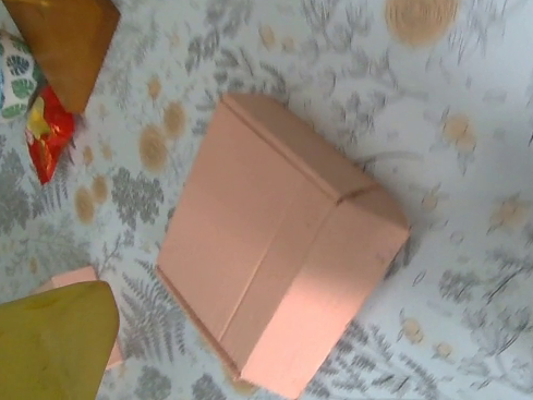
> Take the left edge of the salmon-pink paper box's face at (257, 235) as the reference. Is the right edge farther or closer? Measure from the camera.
closer
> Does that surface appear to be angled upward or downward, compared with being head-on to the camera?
downward
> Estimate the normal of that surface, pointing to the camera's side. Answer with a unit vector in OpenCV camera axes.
x=-0.68, y=0.18, z=-0.71
